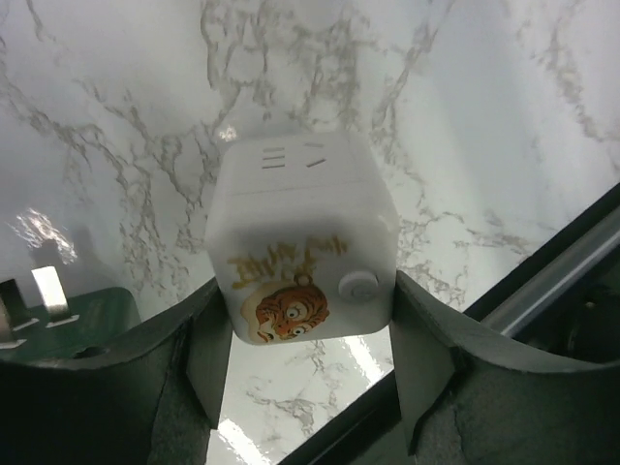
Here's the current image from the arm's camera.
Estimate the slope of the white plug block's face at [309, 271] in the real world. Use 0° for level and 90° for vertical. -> 24 deg.
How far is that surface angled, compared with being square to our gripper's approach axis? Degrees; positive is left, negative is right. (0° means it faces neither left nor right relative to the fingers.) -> -4
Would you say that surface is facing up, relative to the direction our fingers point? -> Yes.
